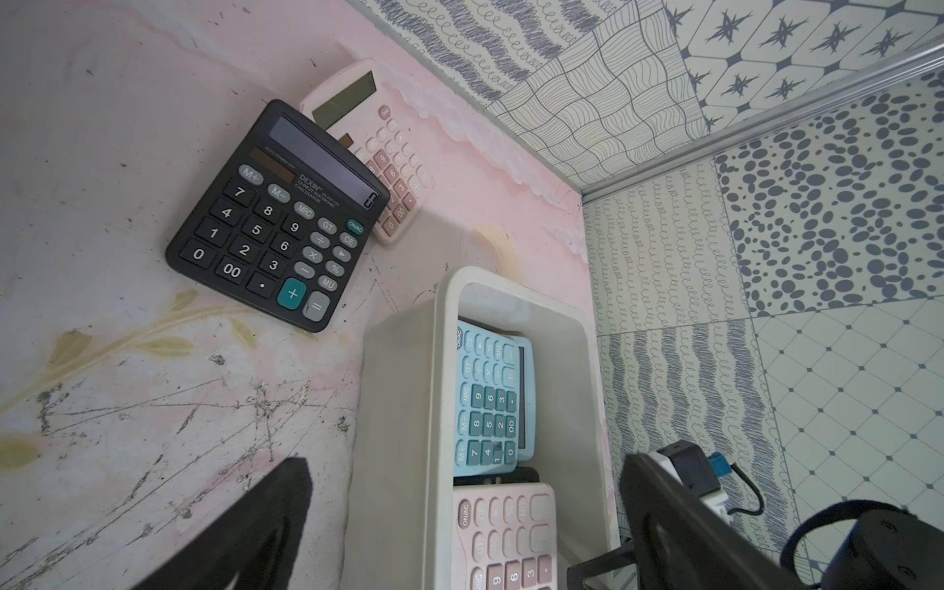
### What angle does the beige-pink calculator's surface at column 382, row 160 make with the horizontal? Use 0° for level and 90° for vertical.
7 degrees.

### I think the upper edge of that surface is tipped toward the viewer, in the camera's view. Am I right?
No.

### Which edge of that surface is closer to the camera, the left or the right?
The left edge.

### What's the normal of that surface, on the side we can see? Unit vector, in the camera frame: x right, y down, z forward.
[0.80, -0.09, -0.60]

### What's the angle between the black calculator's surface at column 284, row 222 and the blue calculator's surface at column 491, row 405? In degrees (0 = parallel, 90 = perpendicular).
7 degrees.

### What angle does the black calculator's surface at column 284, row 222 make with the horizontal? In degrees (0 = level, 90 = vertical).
7 degrees.

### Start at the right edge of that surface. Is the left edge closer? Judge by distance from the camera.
Yes.

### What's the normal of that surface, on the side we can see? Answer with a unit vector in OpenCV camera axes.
[0.70, -0.06, -0.71]

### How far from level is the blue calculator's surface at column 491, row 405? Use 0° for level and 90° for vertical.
1 degree.

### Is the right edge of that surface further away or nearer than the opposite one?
Further away.

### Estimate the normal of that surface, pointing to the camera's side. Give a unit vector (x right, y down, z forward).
[0.74, -0.17, -0.65]

